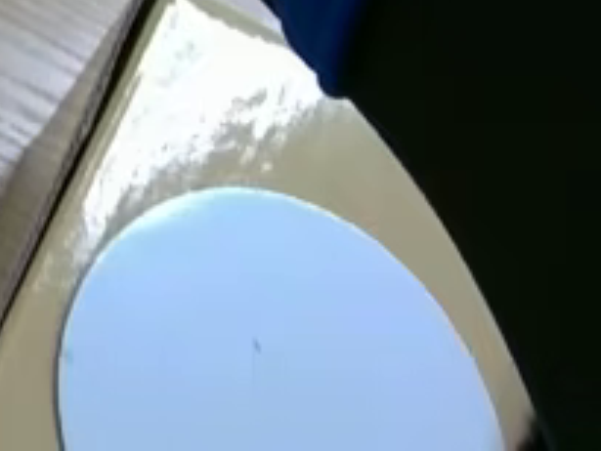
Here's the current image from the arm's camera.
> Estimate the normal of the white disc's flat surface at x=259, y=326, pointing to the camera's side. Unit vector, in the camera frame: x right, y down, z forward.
[0.38, -0.24, -0.89]
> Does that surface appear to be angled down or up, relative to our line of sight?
Up.
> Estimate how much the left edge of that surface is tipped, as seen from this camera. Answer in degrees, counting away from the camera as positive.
-21
